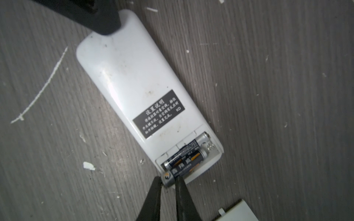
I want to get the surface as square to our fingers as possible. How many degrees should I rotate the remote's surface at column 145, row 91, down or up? turn it down by 20 deg
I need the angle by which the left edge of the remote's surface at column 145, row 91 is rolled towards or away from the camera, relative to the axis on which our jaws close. towards by 4 deg
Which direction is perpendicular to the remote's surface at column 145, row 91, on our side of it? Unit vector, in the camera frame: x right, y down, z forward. [0.13, 0.10, -0.99]
